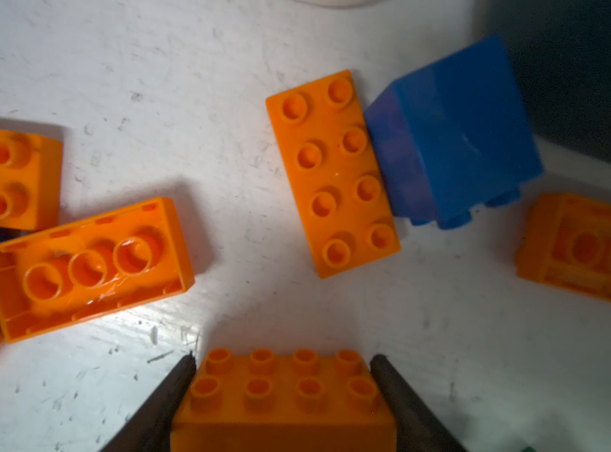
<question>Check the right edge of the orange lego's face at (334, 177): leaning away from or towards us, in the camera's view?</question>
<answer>Away.</answer>
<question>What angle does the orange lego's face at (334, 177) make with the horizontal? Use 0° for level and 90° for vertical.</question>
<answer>1 degree.</answer>
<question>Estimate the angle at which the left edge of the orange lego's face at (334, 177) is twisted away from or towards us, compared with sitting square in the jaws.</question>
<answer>0 degrees.</answer>
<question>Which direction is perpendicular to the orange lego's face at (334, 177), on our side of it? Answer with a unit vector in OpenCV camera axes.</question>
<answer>(0.09, 0.08, -0.99)</answer>
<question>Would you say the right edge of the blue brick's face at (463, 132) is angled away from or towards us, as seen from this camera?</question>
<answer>Away.</answer>
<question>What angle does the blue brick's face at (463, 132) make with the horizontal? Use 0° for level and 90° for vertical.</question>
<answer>1 degree.</answer>
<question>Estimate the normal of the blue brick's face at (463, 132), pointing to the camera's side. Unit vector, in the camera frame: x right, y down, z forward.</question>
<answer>(0.09, 0.08, -0.99)</answer>
